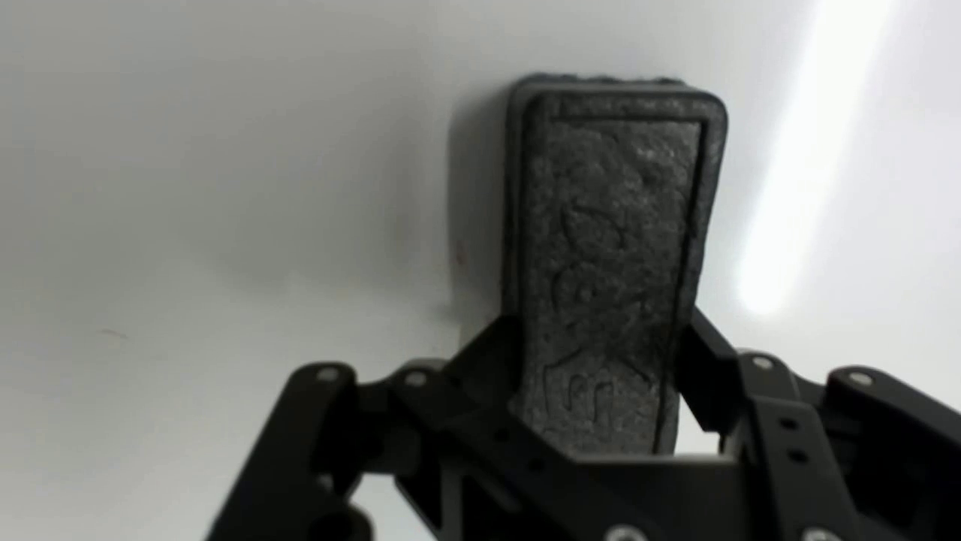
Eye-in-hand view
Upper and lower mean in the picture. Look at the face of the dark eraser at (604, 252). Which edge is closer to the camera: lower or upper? upper
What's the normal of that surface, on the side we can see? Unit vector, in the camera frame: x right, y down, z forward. [0.01, 0.32, -0.95]
